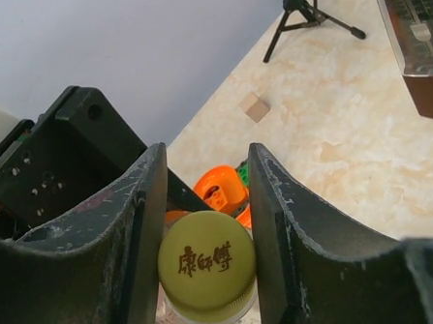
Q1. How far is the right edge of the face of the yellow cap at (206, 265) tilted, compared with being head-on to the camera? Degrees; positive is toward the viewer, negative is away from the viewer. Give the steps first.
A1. Normal (right, down, forward): [0.02, -0.33, -0.94]
Result: 0

